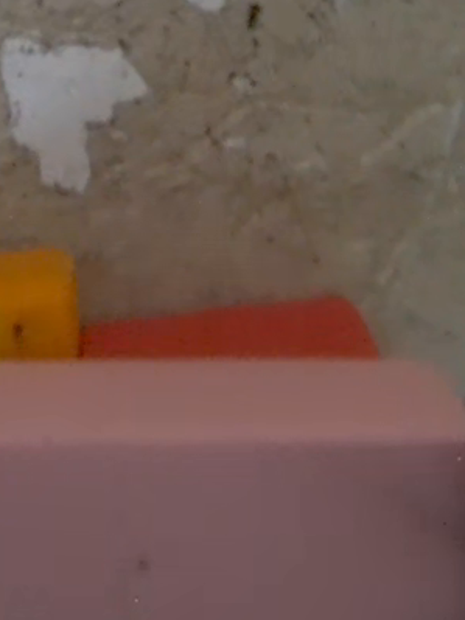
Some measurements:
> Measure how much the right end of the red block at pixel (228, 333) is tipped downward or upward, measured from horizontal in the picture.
4 deg up
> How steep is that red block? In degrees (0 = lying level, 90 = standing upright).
3 deg
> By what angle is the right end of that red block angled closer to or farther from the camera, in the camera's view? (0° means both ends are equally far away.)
1 deg farther
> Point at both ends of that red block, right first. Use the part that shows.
(376, 323) and (82, 343)
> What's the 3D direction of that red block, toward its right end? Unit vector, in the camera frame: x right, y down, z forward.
(1.00, -0.08, 0.02)
